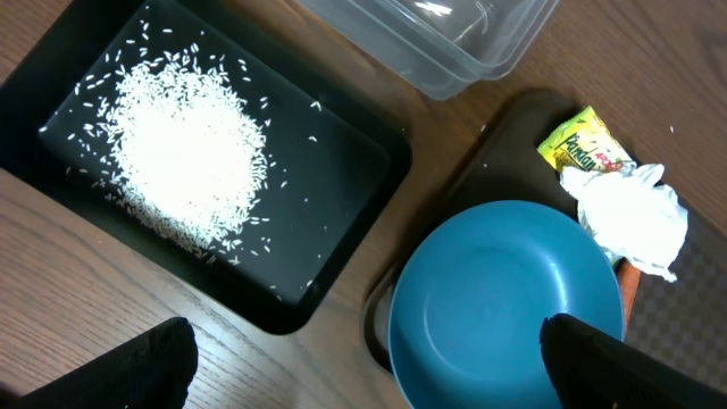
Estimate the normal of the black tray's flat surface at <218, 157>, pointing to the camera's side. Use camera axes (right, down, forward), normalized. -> (0.14, -0.03, -0.99)
